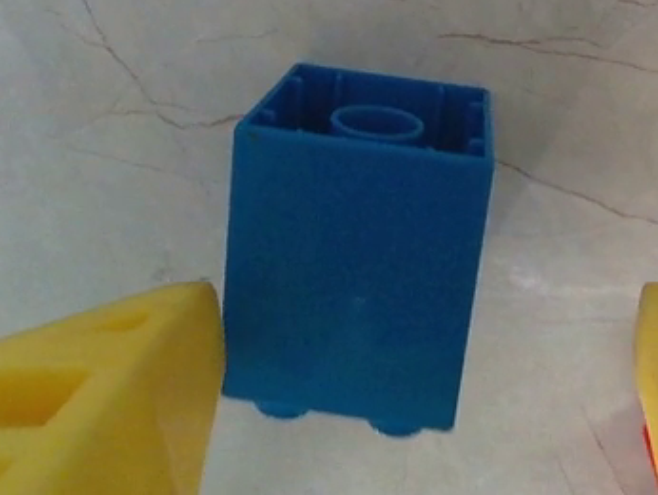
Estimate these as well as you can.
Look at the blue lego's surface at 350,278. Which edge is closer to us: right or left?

right

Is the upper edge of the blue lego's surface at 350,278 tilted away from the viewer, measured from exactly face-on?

no

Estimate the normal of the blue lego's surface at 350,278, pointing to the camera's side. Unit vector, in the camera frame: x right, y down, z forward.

[-0.17, 0.43, -0.89]

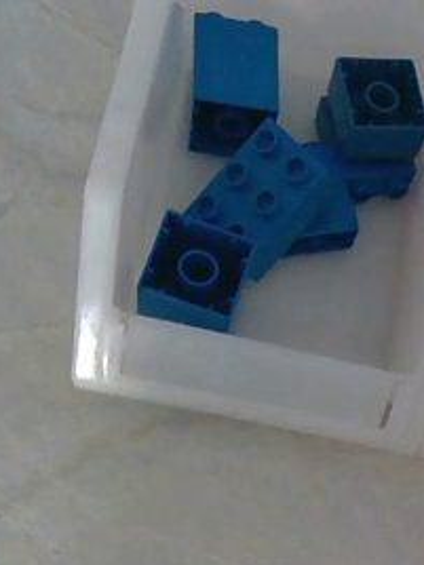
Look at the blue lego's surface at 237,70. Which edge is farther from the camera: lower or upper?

upper

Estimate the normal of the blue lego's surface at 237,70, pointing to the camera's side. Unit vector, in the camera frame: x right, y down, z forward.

[0.07, -0.46, -0.88]

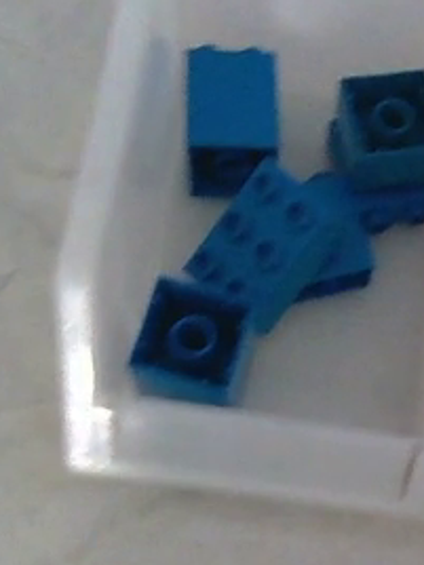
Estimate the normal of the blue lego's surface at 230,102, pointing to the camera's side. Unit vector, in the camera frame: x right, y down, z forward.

[-0.03, -0.46, -0.89]

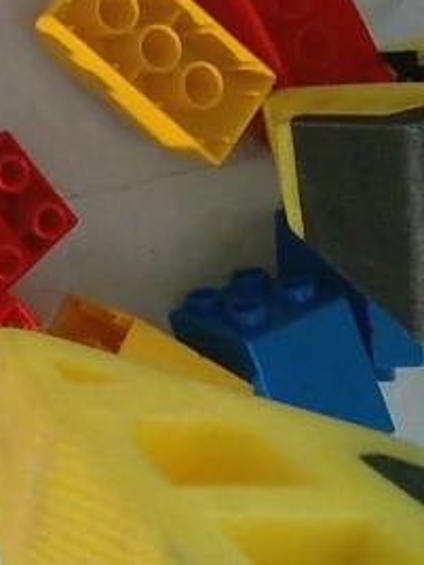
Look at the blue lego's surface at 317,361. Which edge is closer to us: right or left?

left

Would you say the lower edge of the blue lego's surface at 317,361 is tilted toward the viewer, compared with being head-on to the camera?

no

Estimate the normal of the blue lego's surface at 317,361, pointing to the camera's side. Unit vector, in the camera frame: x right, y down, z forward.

[0.61, 0.17, -0.78]

